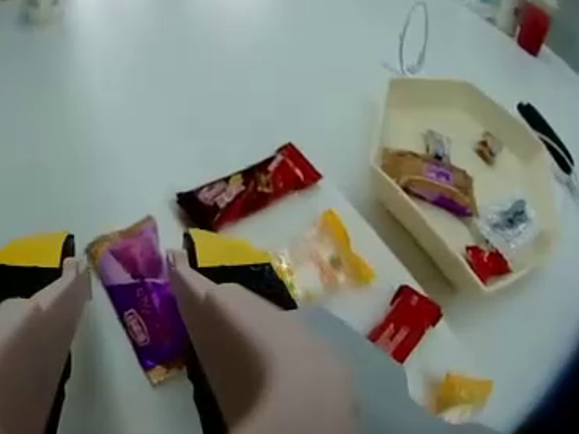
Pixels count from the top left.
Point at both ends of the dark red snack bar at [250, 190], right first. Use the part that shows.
[313, 157] and [184, 218]

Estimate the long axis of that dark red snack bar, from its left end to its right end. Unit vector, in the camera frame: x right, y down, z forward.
[0.74, -0.41, 0.53]

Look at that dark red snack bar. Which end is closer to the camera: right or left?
left

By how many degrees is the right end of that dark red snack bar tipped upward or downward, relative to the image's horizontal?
up by 25 degrees

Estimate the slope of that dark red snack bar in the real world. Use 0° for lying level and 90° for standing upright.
2 degrees

